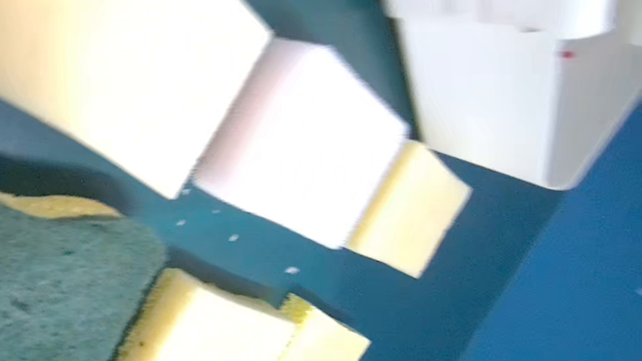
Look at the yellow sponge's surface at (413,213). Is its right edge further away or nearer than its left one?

Further away.

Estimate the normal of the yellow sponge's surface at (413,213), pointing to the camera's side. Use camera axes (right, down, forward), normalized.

[0.81, 0.41, -0.43]

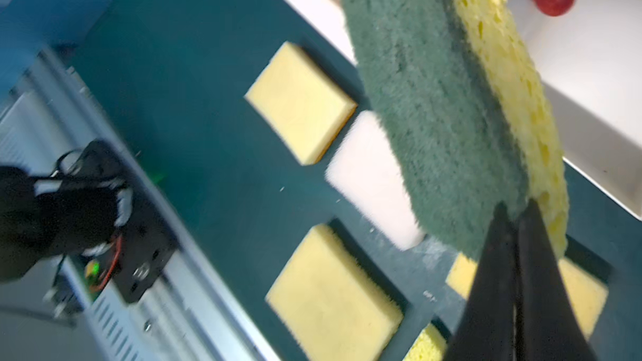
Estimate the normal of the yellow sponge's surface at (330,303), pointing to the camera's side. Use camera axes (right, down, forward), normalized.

[-0.65, 0.01, -0.76]

